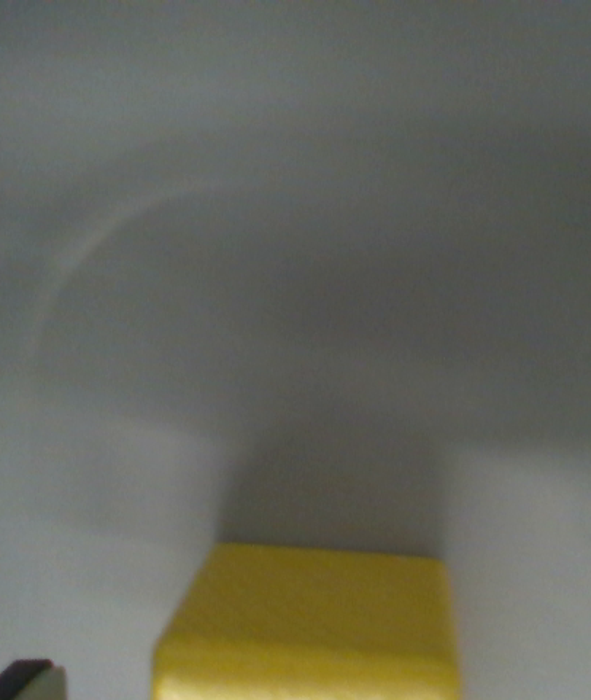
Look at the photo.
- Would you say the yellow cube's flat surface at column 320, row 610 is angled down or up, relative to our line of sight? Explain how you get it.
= Normal (right, down, forward): [0.06, -0.99, -0.12]
Result: up
